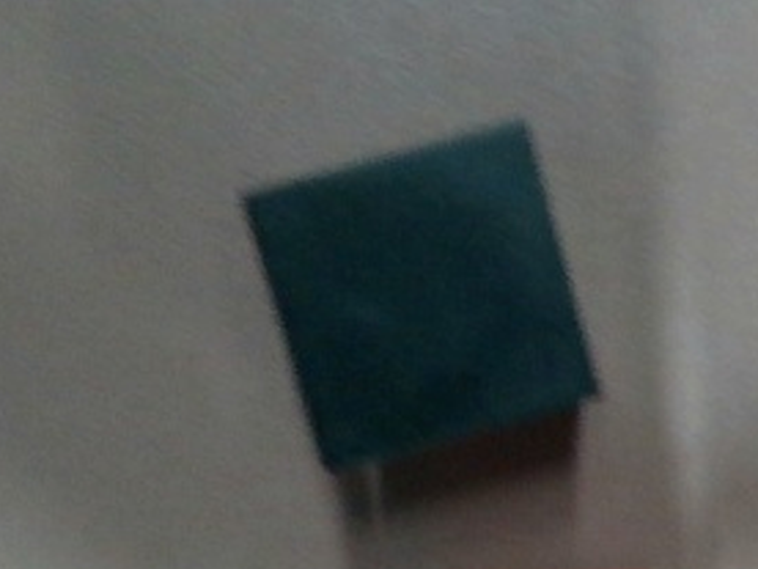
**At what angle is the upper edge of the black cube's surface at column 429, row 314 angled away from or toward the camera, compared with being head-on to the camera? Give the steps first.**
Normal (right, down, forward): [-0.08, 0.01, -1.00]
Result: Toward by 2°.

